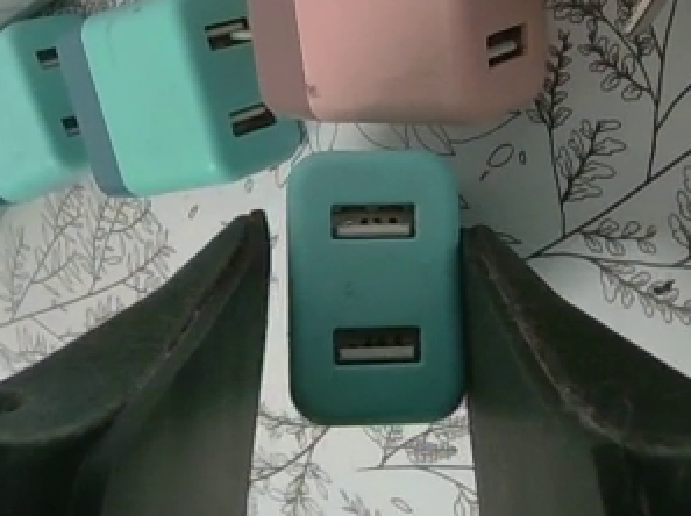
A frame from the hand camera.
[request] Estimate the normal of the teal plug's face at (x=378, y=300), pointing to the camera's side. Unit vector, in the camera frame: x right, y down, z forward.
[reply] x=0.02, y=0.09, z=-1.00
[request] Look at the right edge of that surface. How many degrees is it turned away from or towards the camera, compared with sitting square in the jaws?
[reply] 3° away
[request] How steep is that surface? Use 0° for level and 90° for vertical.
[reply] 48°
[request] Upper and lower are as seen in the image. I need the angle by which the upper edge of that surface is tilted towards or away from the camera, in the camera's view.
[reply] 8° towards
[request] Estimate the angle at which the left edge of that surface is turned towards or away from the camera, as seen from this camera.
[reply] 3° towards
